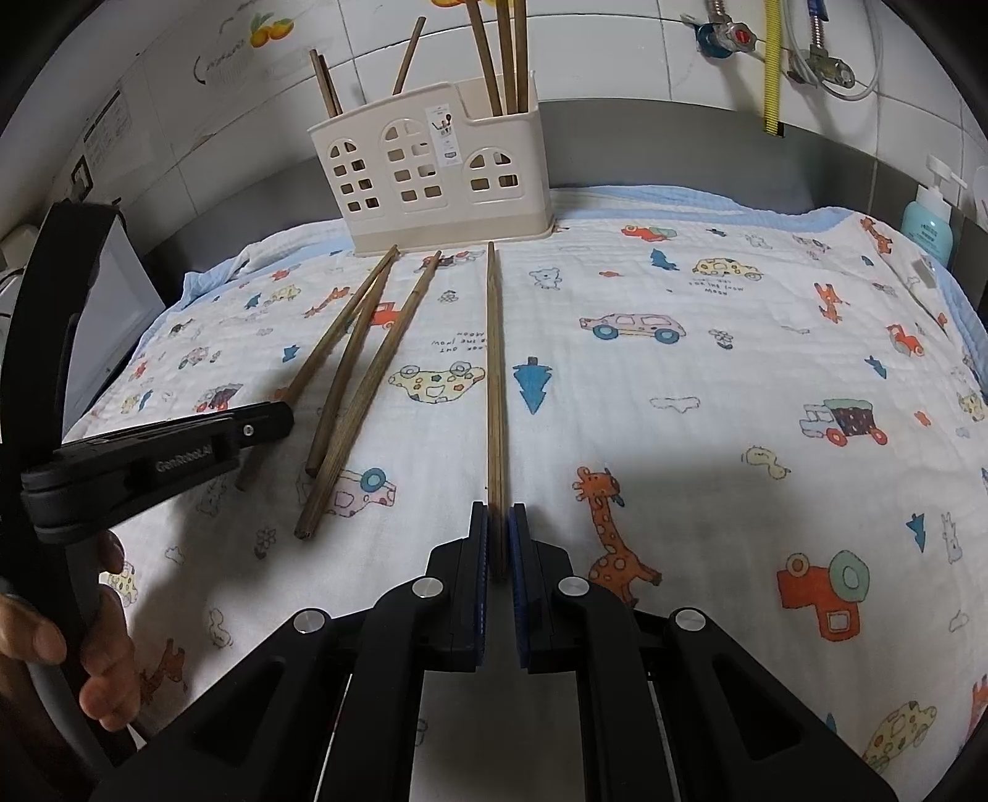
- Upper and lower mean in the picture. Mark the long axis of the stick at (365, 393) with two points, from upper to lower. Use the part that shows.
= (442, 253) and (302, 539)
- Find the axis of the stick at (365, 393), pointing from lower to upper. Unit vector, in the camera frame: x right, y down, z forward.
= [0.15, -0.73, 0.66]
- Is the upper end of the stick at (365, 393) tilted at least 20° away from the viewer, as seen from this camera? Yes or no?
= Yes
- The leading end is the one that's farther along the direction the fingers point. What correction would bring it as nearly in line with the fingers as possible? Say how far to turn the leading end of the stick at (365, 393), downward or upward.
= Turn it 36° down
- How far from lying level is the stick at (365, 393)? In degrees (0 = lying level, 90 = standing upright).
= 0°
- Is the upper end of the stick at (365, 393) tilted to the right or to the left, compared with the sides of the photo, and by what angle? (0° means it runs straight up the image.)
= 26° right
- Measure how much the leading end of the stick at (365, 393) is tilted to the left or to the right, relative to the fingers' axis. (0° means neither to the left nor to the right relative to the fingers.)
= 11° right
